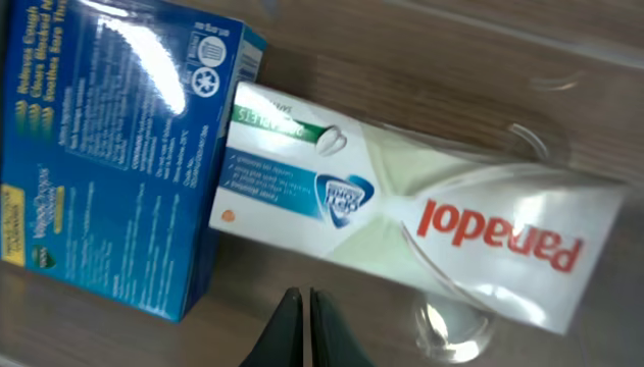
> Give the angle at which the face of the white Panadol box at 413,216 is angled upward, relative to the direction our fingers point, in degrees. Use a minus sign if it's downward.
13
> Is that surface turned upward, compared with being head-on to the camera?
Nope.
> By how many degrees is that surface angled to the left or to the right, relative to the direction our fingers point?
Left by 9 degrees.
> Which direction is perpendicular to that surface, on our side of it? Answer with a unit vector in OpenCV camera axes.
(-0.14, 0.20, -0.97)
